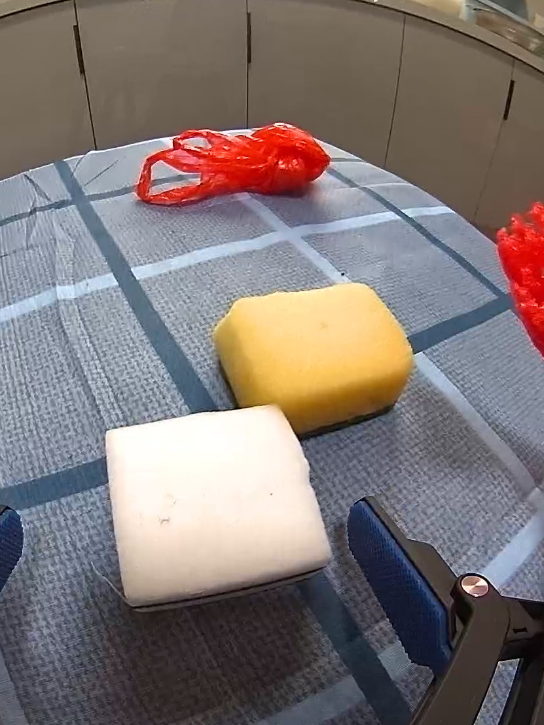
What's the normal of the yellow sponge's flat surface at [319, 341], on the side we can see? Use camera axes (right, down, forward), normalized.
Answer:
x=0.13, y=-0.63, z=-0.77
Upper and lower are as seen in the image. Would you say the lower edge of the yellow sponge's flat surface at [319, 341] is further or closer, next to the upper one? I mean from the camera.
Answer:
closer
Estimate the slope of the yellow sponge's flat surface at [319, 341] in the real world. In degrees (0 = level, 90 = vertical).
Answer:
2°
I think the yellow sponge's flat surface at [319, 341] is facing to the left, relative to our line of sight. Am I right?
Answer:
no
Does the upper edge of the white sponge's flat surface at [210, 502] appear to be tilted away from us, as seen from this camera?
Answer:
yes
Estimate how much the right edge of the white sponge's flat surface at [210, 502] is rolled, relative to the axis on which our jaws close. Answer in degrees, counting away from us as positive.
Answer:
-2
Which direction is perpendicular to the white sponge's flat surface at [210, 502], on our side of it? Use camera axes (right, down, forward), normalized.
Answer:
x=0.16, y=-0.66, z=-0.74
